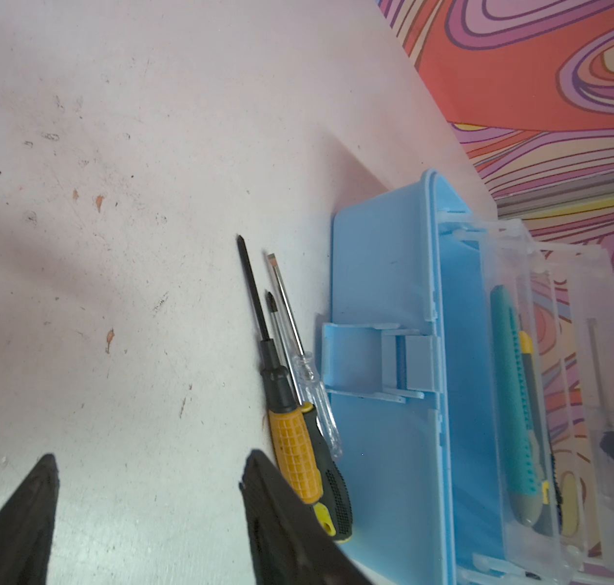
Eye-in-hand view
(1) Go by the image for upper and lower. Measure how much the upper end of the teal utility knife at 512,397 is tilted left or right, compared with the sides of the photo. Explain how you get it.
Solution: Ends: upper 500,285; lower 526,526
Result: 6 deg left
